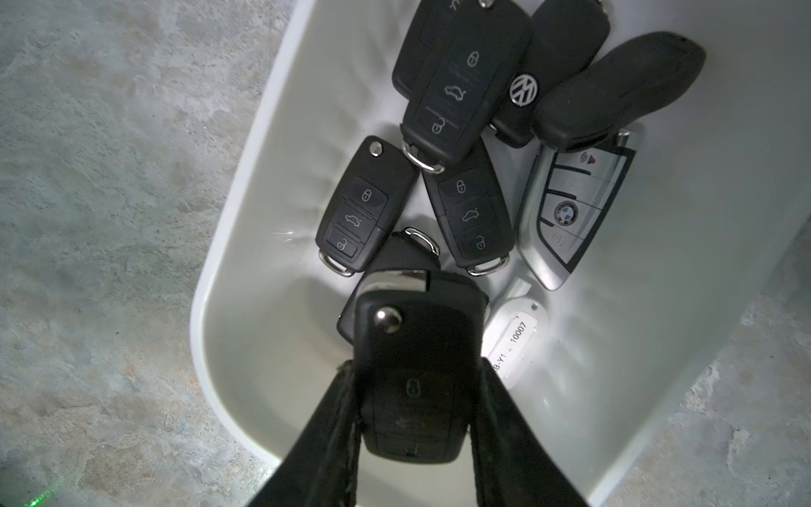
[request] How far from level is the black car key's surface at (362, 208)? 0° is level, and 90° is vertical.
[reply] 6 deg.
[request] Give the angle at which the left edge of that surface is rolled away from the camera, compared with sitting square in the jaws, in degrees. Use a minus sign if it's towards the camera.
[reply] 8
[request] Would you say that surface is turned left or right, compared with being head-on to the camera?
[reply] Left.
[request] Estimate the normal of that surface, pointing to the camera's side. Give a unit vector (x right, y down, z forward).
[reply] x=-0.16, y=0.12, z=-0.98
